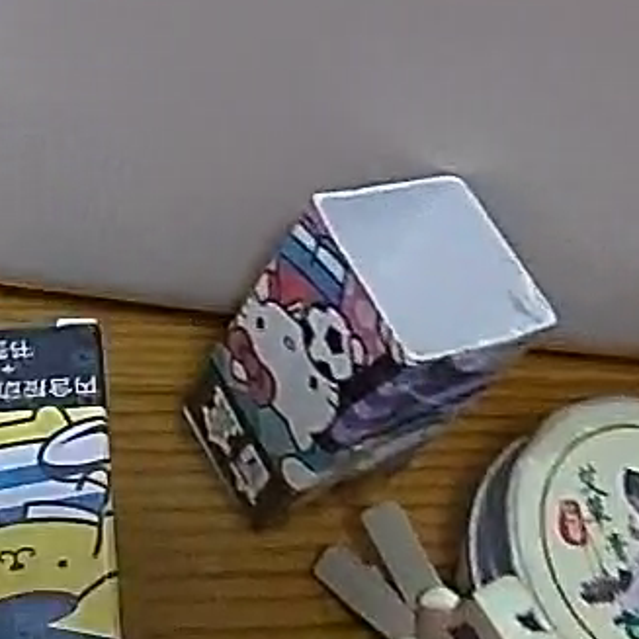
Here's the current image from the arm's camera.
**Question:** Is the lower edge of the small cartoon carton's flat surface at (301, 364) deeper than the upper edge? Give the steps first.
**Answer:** Normal (right, down, forward): x=-0.75, y=0.28, z=-0.60
Result: yes

